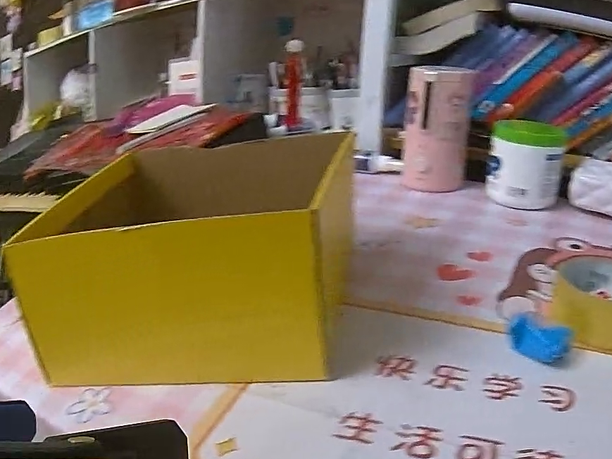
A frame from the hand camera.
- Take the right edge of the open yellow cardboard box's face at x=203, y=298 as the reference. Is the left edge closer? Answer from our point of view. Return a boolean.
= false
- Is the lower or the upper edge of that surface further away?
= the lower edge
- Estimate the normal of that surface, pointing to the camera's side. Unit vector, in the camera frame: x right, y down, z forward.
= [-0.16, 0.39, -0.91]
